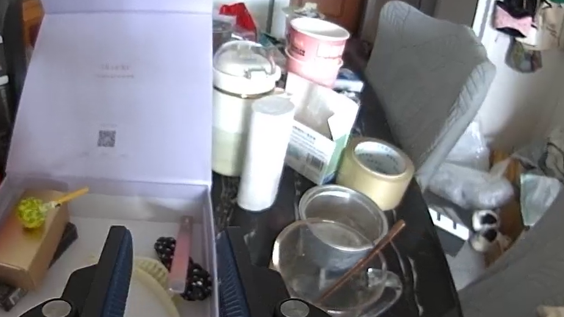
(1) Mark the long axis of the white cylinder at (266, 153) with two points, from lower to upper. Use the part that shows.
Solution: (255, 212) and (275, 94)
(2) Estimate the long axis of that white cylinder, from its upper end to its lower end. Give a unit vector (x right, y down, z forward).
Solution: x=-0.17, y=0.82, z=0.55
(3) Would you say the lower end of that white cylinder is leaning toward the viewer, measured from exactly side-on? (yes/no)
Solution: No
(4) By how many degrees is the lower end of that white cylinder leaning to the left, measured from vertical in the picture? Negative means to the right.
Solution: 10
